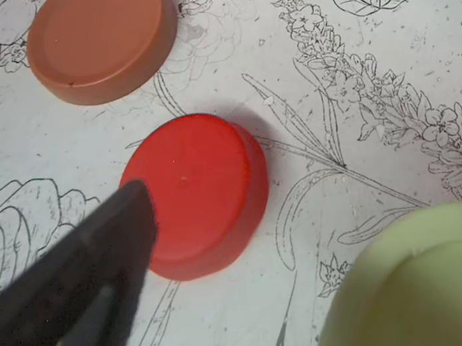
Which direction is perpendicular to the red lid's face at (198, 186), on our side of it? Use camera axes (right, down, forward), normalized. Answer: (-0.23, -0.19, -0.96)
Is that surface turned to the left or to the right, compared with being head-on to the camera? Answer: Left
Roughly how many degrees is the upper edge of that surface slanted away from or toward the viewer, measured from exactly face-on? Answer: 10° away
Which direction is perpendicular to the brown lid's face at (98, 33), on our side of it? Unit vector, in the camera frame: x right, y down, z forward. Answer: (-0.23, -0.20, -0.95)
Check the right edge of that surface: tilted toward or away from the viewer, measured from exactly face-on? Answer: Toward
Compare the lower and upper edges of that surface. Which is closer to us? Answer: Lower
